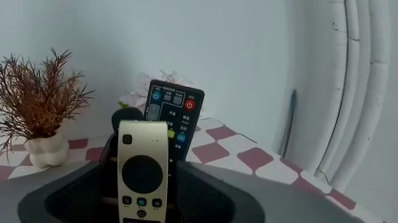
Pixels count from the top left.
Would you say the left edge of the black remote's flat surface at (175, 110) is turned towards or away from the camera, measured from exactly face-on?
away
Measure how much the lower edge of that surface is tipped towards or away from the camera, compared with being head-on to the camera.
7 degrees away
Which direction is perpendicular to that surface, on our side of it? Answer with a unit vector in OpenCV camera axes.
x=-0.09, y=0.13, z=-0.99
